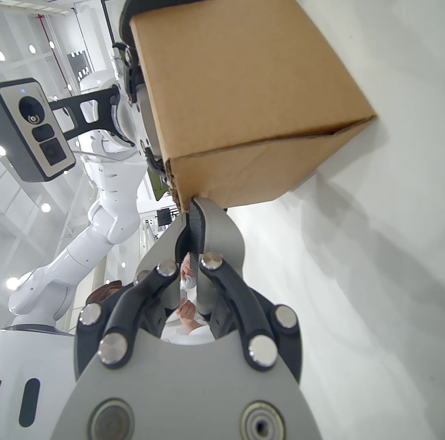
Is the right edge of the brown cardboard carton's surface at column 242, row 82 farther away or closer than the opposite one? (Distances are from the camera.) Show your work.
Normal (right, down, forward): (0.08, -0.15, -0.99)
Result: farther away
